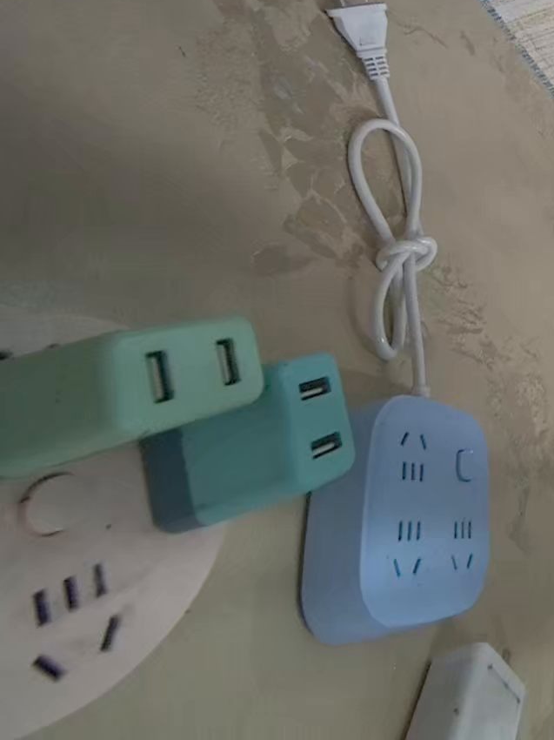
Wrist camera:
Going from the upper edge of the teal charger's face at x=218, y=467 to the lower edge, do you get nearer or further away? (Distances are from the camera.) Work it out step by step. Normal (right, down, forward): x=-0.61, y=0.18, z=-0.77
Result: Further away
